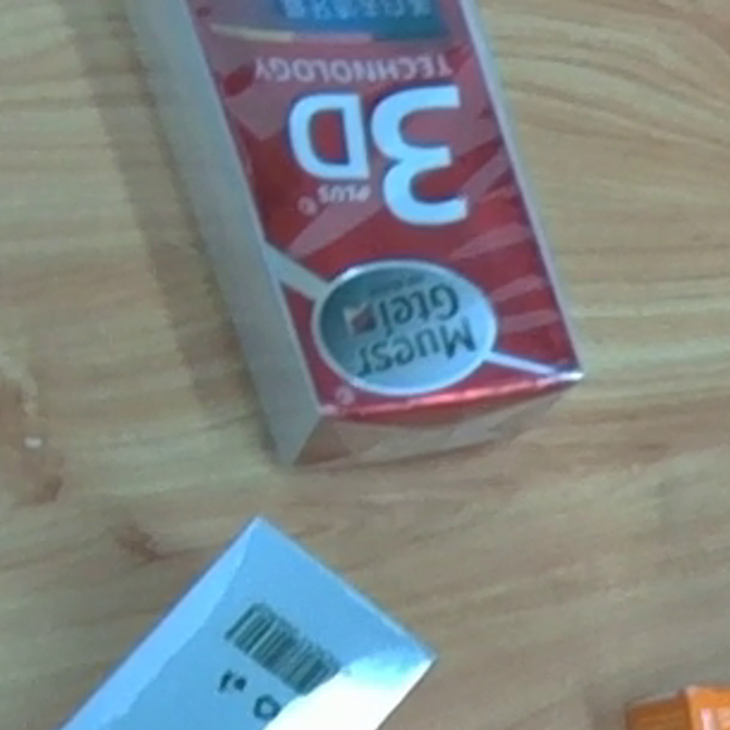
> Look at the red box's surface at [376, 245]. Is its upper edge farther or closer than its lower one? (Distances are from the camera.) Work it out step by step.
Normal (right, down, forward): (0.17, -0.34, -0.93)
Result: farther
